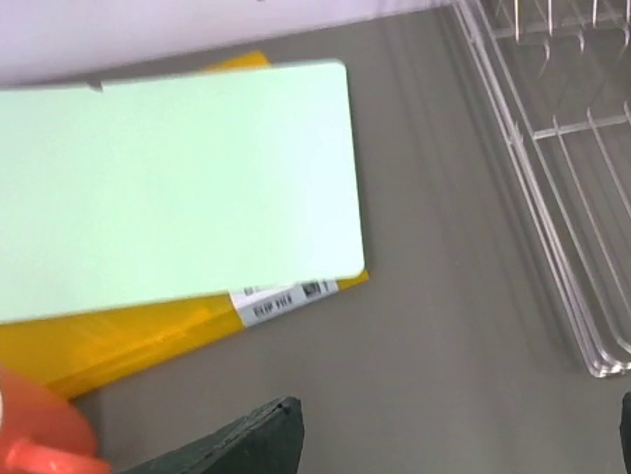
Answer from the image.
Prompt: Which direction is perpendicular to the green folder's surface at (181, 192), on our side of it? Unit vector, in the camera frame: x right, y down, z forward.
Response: x=-0.21, y=-0.54, z=-0.82

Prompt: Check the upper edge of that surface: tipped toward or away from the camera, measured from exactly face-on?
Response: away

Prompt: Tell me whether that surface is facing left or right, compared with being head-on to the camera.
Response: left

